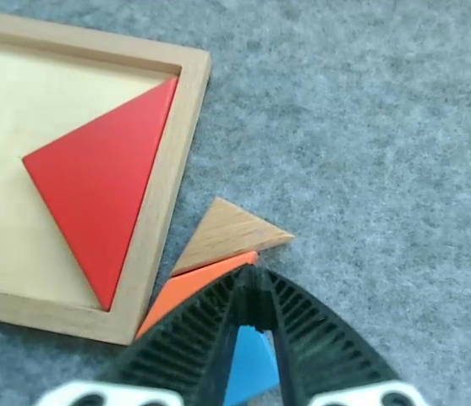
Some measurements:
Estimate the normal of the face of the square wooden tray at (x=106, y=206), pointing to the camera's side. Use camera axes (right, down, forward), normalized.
x=-0.06, y=-0.26, z=-0.96
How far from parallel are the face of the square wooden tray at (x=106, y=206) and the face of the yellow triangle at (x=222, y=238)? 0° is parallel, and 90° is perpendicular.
2°
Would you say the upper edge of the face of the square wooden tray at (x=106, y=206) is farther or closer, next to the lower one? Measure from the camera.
farther
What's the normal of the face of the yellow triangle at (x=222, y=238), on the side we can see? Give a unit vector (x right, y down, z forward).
x=-0.10, y=-0.28, z=-0.95
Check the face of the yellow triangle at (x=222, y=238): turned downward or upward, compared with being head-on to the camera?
upward
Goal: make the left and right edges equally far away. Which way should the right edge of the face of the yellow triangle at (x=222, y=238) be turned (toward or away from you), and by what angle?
turn it away from me by 8°
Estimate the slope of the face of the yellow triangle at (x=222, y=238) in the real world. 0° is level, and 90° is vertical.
3°
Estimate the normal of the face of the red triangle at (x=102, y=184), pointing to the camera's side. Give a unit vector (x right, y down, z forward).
x=-0.06, y=-0.26, z=-0.96
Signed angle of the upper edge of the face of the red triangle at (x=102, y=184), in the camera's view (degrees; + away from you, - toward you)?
19
